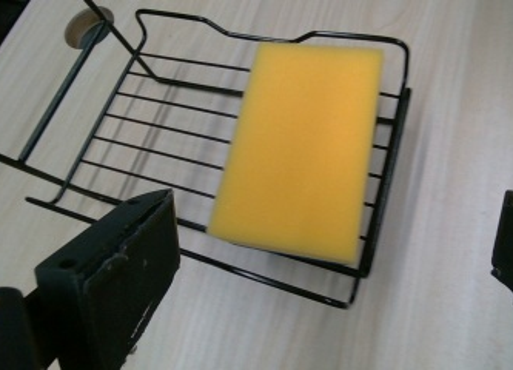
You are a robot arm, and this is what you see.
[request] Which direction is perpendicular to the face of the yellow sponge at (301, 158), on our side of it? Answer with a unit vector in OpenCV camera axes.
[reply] x=-0.26, y=-0.31, z=-0.91
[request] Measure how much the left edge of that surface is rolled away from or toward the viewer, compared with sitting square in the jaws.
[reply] 7 deg away from the viewer.
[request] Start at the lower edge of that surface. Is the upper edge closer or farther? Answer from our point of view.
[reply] Farther.
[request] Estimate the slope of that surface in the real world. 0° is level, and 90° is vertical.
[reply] 2 deg.
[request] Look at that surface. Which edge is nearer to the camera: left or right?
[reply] The right edge.
